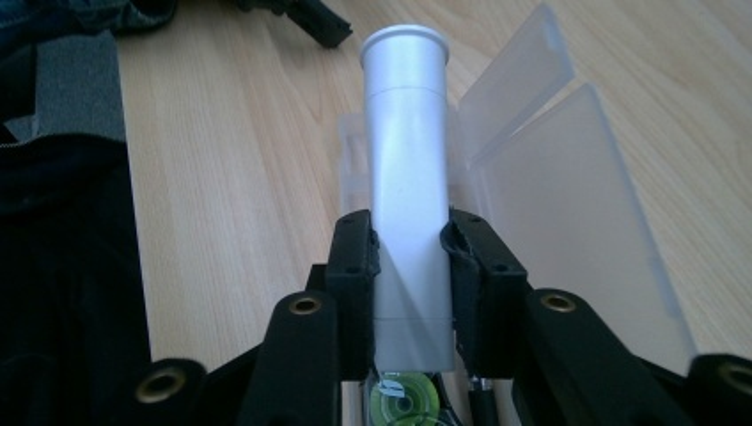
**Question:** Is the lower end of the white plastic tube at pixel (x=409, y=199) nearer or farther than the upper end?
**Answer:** Nearer

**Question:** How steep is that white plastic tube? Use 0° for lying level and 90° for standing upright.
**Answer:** 13 deg

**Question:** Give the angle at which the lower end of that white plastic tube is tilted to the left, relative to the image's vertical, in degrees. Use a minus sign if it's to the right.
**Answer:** -2

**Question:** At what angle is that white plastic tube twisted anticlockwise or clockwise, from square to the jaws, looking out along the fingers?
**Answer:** 1 deg anticlockwise

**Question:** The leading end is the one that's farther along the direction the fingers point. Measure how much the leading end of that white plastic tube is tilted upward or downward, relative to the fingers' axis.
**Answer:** 62 deg upward

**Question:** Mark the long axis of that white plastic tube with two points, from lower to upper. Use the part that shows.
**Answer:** (x=415, y=370) and (x=403, y=25)

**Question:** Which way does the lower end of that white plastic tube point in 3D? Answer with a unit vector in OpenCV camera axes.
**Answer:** x=0.02, y=0.98, z=-0.18

